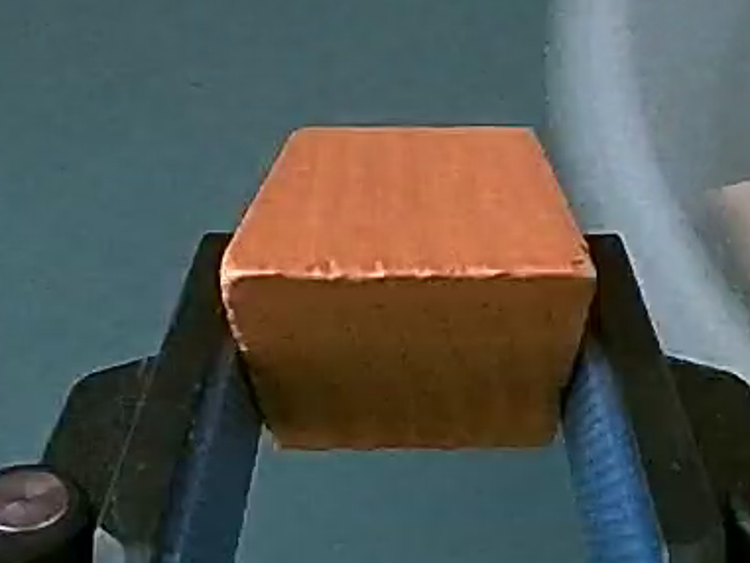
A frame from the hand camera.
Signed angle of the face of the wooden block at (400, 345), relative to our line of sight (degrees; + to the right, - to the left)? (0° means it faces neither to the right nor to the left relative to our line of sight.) -1
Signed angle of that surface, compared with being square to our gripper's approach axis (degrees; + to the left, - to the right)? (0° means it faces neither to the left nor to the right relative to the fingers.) 0
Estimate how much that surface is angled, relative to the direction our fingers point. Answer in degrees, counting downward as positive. 12
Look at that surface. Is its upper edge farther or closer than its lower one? Closer
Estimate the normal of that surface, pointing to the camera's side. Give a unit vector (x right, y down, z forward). [-0.03, 0.69, -0.73]
